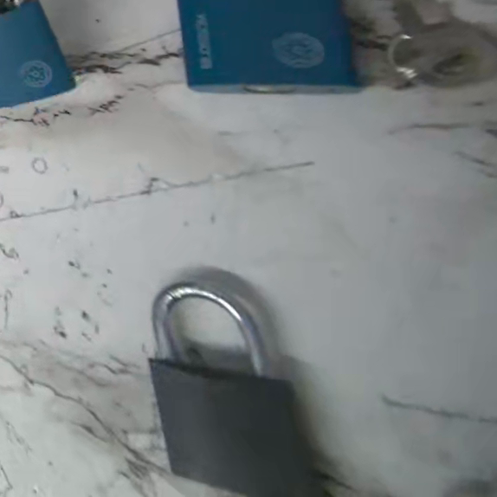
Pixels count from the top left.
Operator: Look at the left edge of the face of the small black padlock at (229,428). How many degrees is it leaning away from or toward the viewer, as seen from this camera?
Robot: away by 15 degrees
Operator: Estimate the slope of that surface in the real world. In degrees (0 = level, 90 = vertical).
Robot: 1 degree
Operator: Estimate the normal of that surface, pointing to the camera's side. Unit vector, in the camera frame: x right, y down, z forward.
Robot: x=-0.21, y=-0.05, z=-0.98
